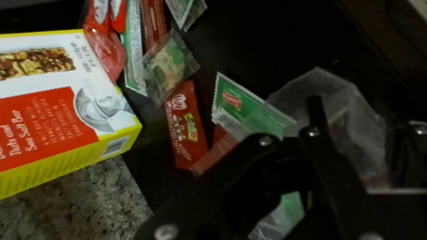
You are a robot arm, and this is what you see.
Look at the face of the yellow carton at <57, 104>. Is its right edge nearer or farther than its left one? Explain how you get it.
Normal (right, down, forward): [0.45, -0.51, -0.73]
Result: Farther.
